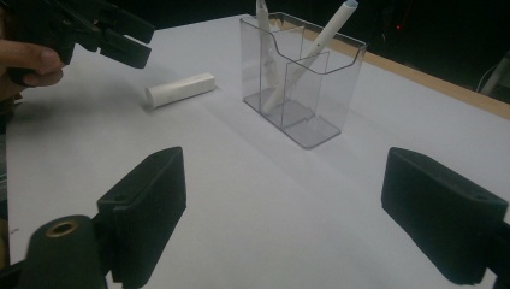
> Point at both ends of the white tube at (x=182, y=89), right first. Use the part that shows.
(x=215, y=80) and (x=147, y=99)
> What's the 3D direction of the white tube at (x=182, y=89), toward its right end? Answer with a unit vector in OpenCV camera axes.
(0.76, -0.36, 0.54)
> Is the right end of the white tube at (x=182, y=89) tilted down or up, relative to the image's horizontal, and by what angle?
up by 16°
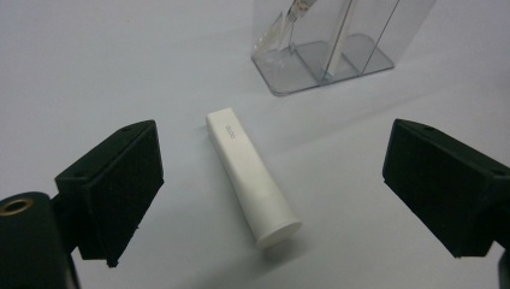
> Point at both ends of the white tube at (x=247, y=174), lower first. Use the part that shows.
(x=282, y=240) and (x=214, y=111)
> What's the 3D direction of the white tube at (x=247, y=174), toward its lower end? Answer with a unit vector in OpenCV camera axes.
(0.43, 0.72, -0.54)
